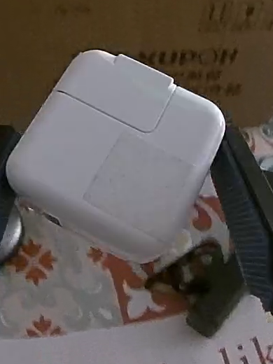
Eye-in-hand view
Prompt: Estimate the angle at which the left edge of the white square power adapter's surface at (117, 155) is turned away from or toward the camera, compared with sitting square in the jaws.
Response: 2° toward.

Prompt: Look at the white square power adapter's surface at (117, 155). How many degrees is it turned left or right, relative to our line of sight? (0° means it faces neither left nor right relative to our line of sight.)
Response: 3° right.

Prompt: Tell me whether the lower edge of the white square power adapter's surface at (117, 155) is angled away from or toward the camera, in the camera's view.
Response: Toward.

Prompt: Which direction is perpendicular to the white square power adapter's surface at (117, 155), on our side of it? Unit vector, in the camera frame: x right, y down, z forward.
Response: [0.10, -0.18, -0.98]

